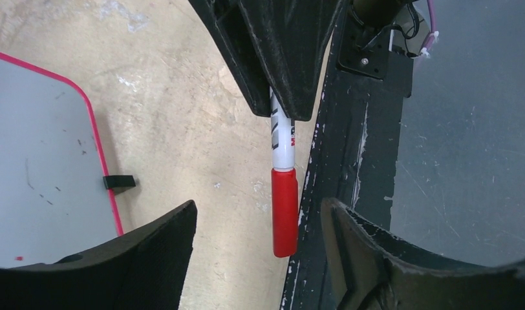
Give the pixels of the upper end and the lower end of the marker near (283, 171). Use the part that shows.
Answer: (281, 87) and (286, 257)
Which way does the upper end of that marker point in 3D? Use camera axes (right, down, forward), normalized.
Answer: (-0.05, -0.96, -0.29)
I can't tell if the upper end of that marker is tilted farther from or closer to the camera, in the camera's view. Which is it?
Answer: closer to the camera
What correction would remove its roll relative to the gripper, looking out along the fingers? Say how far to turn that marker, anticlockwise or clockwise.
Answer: turn it clockwise by 3°
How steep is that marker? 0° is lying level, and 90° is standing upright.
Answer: 30°
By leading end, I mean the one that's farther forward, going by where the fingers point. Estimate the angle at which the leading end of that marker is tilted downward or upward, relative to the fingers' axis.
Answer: upward by 59°
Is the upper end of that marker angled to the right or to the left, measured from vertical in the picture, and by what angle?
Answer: to the left by 2°
